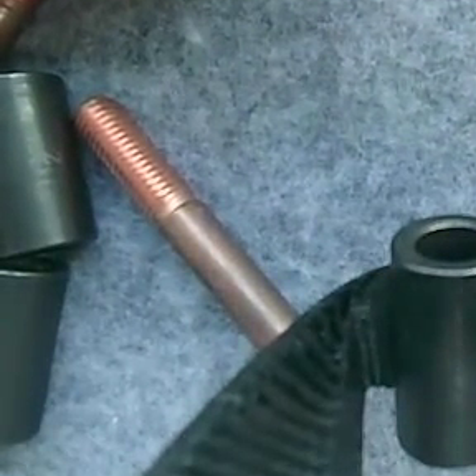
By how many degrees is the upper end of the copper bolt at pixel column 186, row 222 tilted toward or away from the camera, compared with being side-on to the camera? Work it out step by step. Ends: upper column 86, row 102; lower column 280, row 334
Axis, lower to upper (right, down, forward): (-0.60, -0.76, 0.24)
Result: away from the camera by 17°
